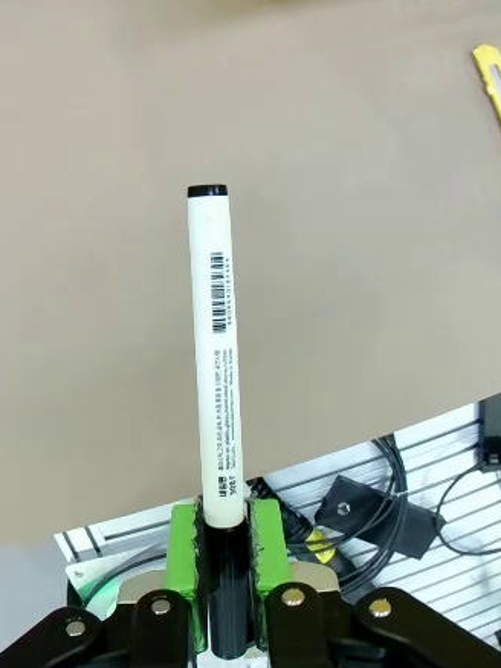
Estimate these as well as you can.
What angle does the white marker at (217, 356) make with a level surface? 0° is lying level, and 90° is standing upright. 1 deg.
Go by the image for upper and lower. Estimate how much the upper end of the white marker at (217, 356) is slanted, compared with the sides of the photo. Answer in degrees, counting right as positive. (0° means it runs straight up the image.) -2
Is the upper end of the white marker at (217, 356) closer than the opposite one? Yes.
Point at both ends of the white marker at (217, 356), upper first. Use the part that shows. (210, 185) and (222, 528)
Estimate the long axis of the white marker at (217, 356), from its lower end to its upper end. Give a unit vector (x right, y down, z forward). x=-0.02, y=-0.98, z=-0.21
